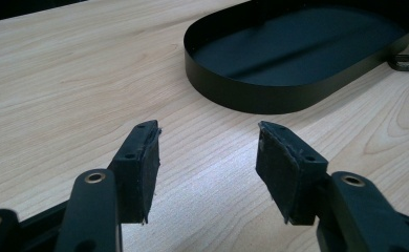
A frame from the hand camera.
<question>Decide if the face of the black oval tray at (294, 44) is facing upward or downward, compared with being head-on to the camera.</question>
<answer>up</answer>
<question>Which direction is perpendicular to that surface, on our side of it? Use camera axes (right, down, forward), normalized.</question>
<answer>(0.03, -0.66, -0.75)</answer>
